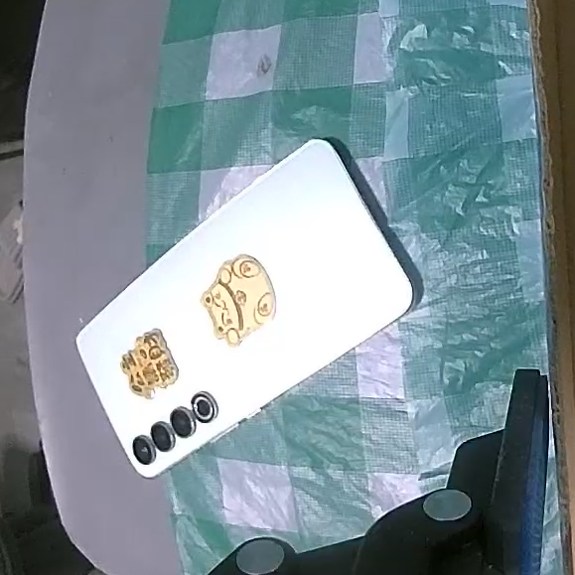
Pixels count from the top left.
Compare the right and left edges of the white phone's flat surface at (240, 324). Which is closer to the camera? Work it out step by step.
Normal (right, down, forward): x=-0.43, y=0.00, z=-0.90
Result: The right edge
